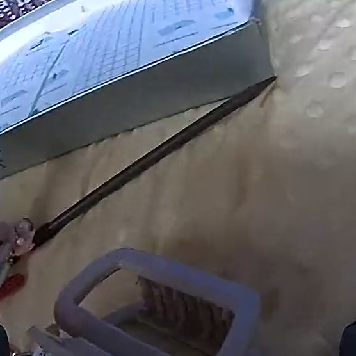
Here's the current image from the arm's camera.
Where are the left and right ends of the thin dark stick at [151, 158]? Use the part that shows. [30, 243] and [274, 78]
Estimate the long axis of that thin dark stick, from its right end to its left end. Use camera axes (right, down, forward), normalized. x=-0.83, y=0.56, z=0.01
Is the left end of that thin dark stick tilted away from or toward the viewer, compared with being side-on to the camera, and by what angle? 3° away
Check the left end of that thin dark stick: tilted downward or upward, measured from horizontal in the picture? down
